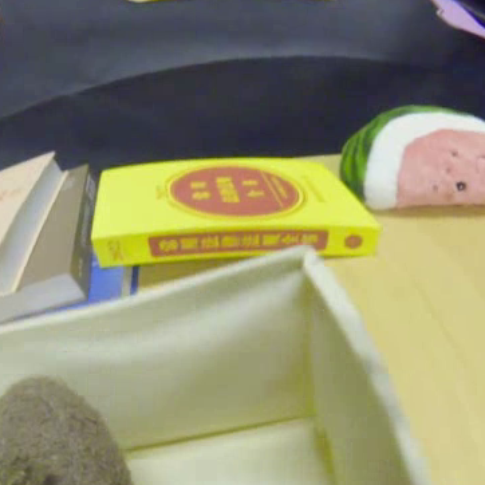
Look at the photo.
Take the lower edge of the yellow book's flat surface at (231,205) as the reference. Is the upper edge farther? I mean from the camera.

Yep.

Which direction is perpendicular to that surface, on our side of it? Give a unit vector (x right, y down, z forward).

(0.06, -0.81, -0.58)

